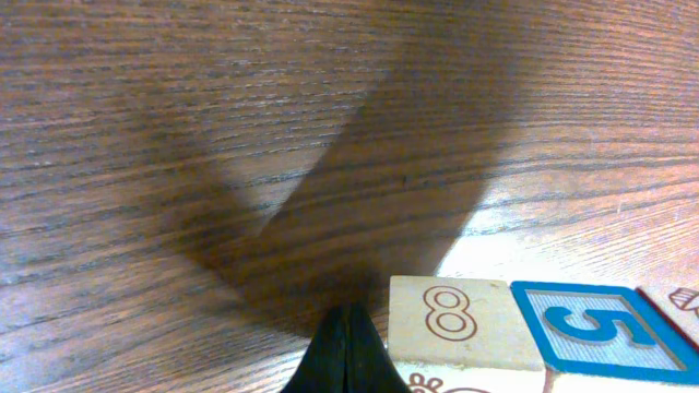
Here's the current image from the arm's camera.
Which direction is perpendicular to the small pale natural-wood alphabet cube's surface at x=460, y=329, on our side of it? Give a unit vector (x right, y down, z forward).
(0.01, -0.89, -0.46)

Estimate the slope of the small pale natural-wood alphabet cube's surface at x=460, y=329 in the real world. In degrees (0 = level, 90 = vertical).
81°

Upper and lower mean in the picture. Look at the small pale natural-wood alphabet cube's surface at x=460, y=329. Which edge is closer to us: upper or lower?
The lower edge

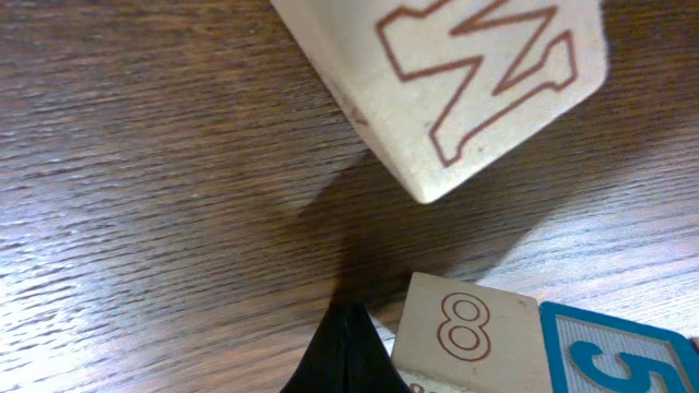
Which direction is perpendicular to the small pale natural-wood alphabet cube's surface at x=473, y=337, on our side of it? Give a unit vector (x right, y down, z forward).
(-0.02, -0.84, -0.55)

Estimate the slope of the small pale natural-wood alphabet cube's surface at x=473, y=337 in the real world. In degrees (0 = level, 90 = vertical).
87°

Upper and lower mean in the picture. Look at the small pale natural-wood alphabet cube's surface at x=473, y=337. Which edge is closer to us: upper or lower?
The lower edge

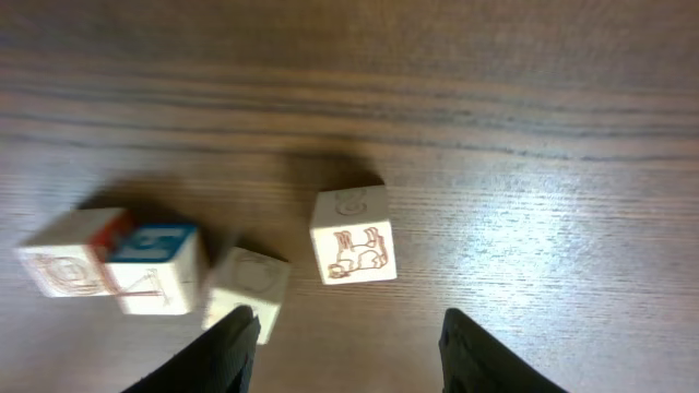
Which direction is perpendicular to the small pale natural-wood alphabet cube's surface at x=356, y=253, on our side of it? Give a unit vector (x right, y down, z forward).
(-0.02, 0.48, -0.87)

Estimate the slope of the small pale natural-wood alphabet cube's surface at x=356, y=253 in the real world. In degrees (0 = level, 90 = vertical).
1°

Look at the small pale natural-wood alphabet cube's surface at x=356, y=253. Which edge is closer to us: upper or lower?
The upper edge

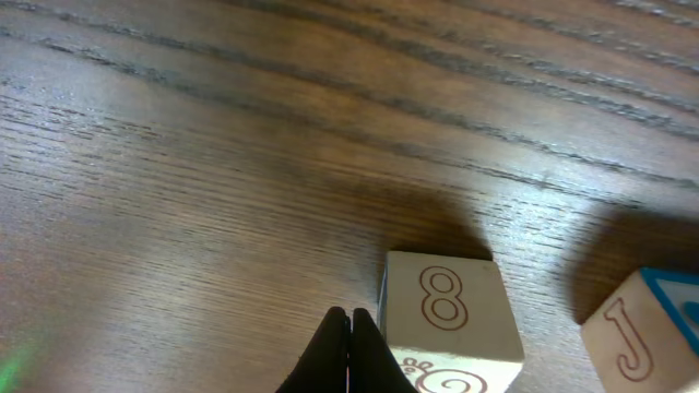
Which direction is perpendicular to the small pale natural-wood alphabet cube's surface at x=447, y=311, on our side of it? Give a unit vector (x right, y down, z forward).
(0.05, -0.70, -0.71)

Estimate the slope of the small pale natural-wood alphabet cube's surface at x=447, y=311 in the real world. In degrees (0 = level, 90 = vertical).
83°

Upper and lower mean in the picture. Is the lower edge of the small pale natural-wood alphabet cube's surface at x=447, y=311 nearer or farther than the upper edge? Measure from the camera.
Nearer

